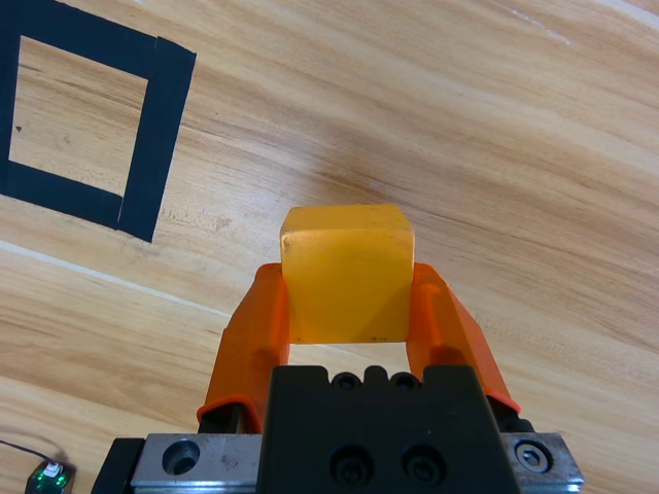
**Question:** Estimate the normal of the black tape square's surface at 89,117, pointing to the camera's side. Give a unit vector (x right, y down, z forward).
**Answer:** (-0.01, 0.30, -0.95)

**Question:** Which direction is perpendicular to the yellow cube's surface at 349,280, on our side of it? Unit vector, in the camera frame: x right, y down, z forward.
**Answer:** (-0.04, 0.36, -0.93)

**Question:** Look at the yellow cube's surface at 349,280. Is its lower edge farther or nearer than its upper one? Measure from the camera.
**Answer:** farther

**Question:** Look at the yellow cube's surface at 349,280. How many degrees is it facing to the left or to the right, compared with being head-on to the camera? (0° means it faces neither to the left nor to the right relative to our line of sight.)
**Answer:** 0 deg

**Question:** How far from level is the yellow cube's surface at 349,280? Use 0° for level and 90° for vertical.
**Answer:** 4 deg

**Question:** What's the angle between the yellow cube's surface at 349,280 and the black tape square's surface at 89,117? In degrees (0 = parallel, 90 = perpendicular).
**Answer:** 4 deg

